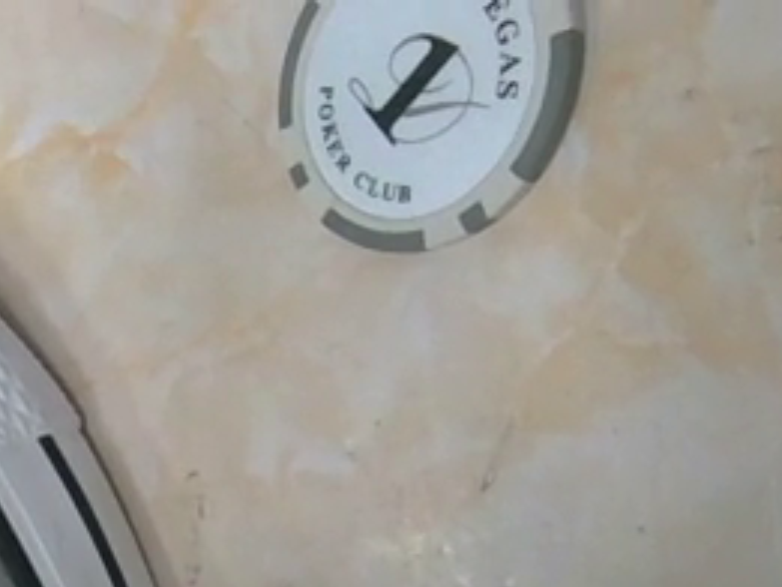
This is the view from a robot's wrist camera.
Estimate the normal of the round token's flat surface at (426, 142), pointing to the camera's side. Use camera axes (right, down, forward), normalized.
[-0.50, 0.01, -0.87]

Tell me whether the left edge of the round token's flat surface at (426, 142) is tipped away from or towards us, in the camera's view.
away

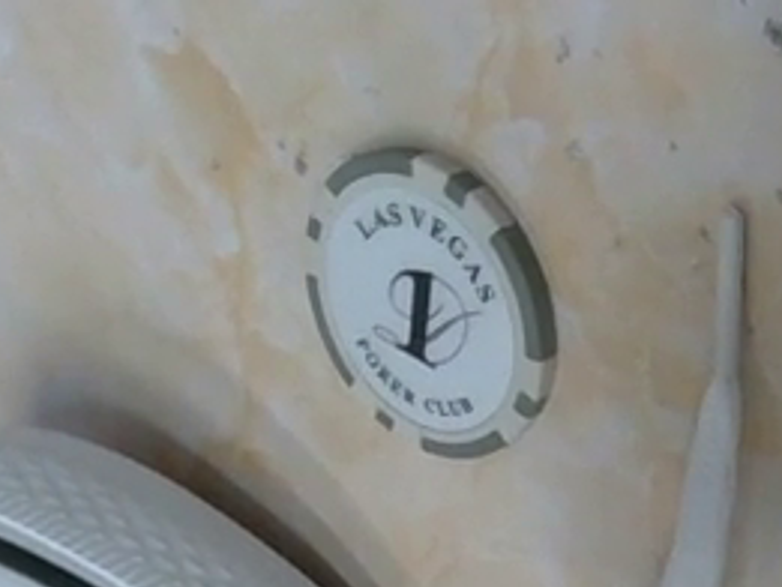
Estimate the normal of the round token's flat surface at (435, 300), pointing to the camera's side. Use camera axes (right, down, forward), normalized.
[-0.67, 0.30, -0.68]

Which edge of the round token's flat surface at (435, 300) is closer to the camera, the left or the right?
right

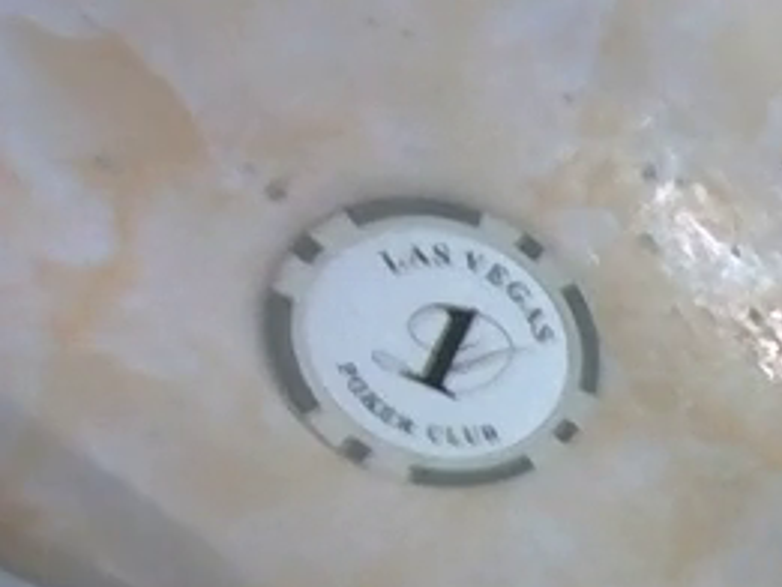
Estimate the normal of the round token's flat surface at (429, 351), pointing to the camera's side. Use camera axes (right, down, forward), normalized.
[0.06, -0.06, -1.00]

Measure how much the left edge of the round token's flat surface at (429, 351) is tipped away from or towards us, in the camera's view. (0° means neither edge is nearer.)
towards by 4°

